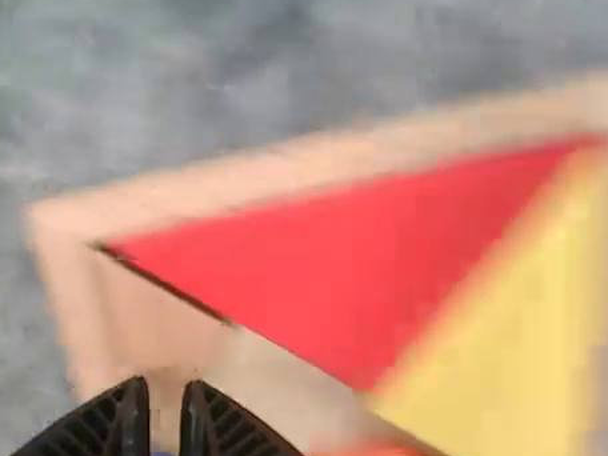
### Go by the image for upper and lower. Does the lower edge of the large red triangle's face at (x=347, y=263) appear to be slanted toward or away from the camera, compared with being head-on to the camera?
away

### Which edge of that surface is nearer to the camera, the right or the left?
left

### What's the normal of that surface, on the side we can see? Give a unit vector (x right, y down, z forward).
(0.26, 0.20, -0.95)

